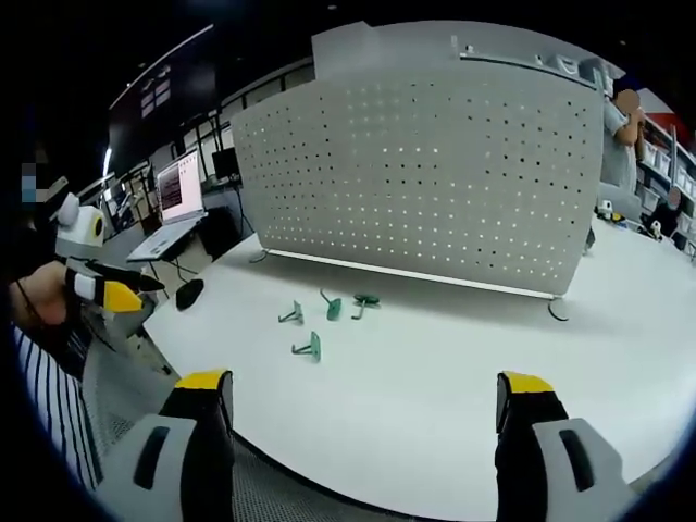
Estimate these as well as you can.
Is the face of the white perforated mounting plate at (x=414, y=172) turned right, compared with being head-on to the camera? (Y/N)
N
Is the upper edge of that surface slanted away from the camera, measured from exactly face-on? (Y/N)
N
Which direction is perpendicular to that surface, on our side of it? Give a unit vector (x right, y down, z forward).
[-0.46, 0.52, -0.72]
